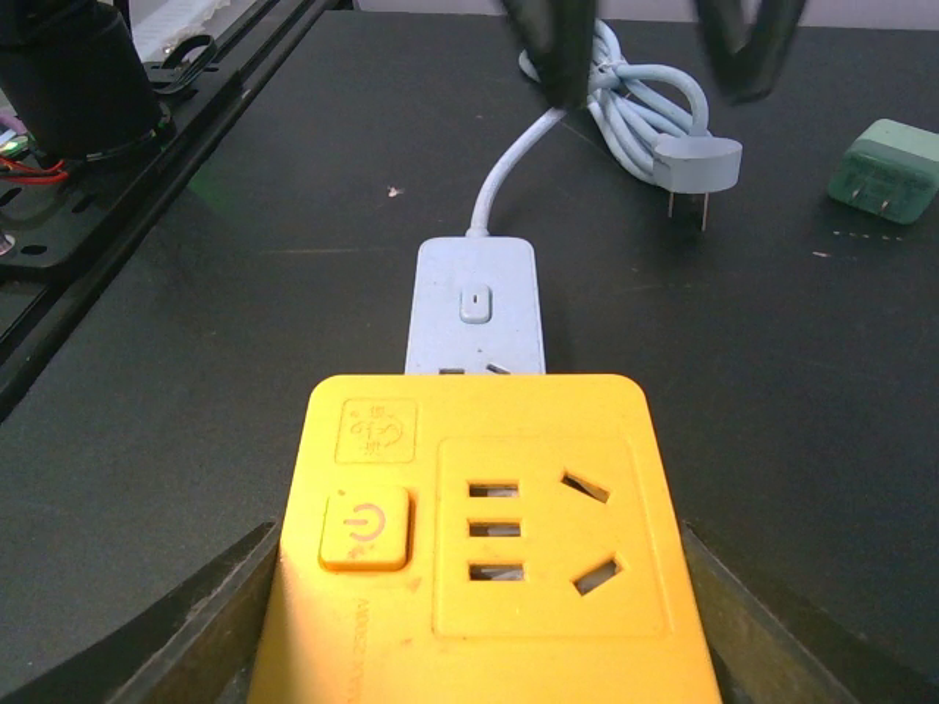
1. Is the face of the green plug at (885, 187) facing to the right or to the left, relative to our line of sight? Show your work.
Normal (right, down, forward): (-0.67, 0.59, -0.46)
Result: to the left
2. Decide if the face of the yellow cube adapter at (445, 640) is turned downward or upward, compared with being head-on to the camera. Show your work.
Normal (right, down, forward): (0.01, -0.64, -0.77)
Result: upward
